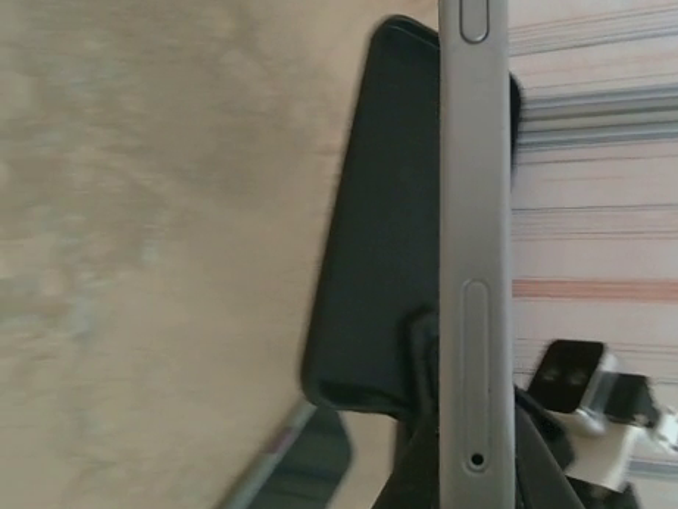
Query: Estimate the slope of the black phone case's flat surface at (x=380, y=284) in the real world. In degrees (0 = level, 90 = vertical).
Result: 26 degrees.
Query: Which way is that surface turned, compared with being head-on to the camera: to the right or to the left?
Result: Right.
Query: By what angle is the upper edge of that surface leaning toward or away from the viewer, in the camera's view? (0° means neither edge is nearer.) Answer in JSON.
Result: {"direction": "away", "degrees": 4}
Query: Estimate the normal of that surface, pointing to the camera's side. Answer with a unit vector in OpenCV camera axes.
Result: x=0.52, y=-0.10, z=-0.85
